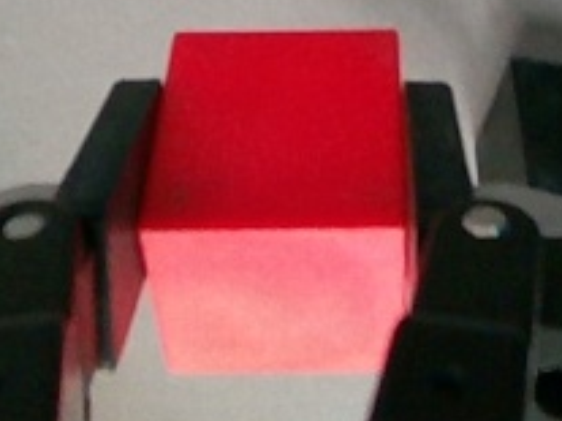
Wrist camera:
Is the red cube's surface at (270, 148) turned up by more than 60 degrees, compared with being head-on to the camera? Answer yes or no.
No.
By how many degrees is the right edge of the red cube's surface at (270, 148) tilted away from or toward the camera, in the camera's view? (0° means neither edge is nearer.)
Toward by 4 degrees.
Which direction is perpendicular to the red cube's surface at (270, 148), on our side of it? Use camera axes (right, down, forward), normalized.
x=-0.05, y=-0.59, z=-0.81
